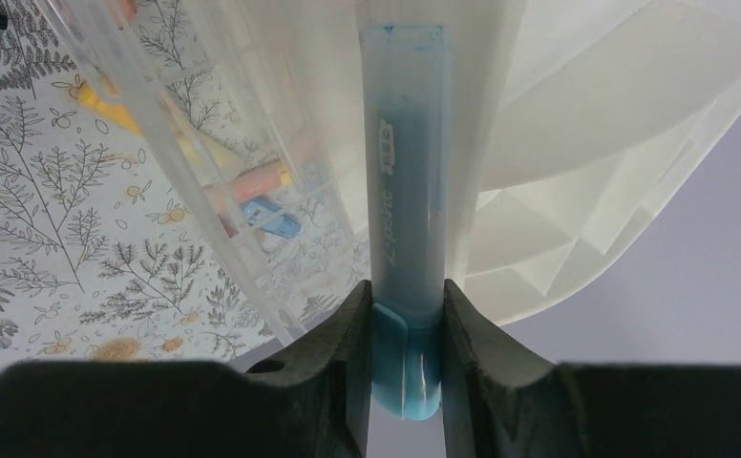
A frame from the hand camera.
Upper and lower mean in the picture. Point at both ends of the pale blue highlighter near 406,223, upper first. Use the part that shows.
403,24 and 408,419

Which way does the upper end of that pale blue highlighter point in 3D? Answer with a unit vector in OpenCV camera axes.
x=-0.04, y=-0.93, z=-0.36

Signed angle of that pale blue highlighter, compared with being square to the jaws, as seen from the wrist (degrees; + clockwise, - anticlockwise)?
0

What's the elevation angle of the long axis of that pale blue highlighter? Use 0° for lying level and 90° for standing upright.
25 degrees.

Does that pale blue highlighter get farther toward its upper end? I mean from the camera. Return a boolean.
False

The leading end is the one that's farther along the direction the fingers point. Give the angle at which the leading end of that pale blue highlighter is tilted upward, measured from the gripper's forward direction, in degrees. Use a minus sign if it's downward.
62

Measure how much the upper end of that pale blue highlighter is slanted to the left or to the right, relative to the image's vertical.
1 degree to the left.

